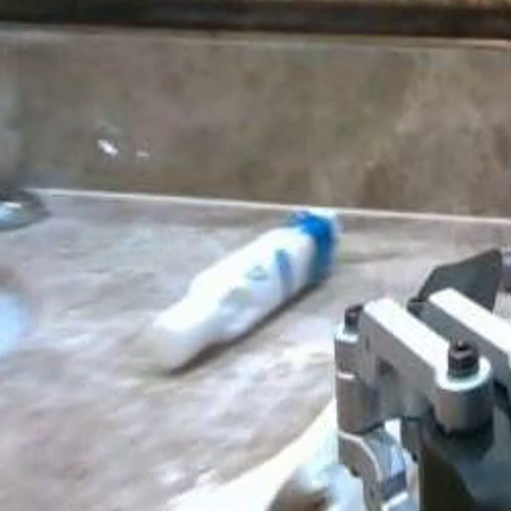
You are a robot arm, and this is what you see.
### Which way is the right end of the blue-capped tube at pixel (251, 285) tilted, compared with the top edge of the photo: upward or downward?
Up

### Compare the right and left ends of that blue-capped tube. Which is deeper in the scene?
Right

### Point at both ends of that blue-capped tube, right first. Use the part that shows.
(338, 224) and (151, 355)

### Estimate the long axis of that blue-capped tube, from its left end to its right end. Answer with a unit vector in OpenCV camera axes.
[0.75, -0.38, 0.54]

